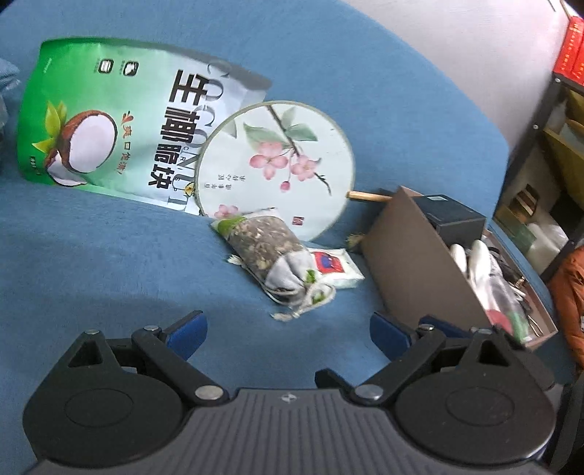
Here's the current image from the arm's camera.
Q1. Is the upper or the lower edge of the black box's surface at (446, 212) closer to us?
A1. lower

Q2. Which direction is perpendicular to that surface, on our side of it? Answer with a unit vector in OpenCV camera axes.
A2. x=-0.03, y=-0.88, z=-0.47

